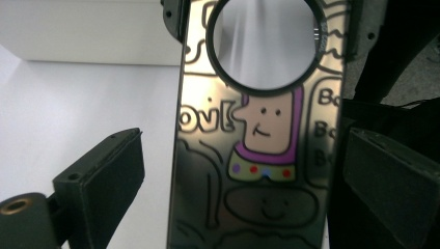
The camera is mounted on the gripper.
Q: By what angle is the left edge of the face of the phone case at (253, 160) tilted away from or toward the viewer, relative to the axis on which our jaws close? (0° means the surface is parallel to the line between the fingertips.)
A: Away by 5°.
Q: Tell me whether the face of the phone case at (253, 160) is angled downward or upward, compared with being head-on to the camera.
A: Down.
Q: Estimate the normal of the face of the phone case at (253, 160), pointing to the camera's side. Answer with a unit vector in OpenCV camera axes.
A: [-0.08, 0.08, -0.99]
